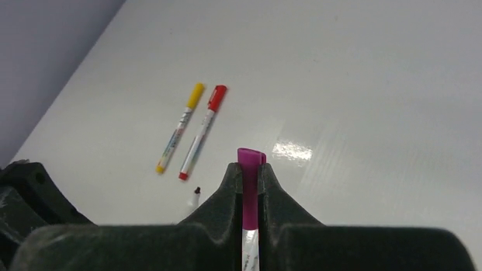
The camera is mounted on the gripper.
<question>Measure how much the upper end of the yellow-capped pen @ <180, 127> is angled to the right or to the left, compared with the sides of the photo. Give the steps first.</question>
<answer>Ends: upper <201, 83>; lower <158, 173>
Result: to the right by 26°</answer>
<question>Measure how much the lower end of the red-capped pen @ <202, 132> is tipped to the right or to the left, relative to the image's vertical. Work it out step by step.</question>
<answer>Ends: lower <182, 179>; upper <222, 84>
Result: to the left by 23°</answer>
